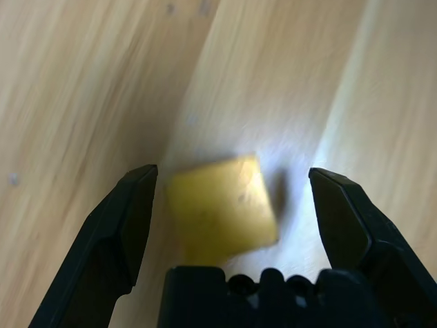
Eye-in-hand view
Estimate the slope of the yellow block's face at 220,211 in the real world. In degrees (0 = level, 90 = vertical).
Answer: 2°
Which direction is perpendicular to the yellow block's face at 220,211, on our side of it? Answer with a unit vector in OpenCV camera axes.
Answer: [0.01, -0.05, -1.00]
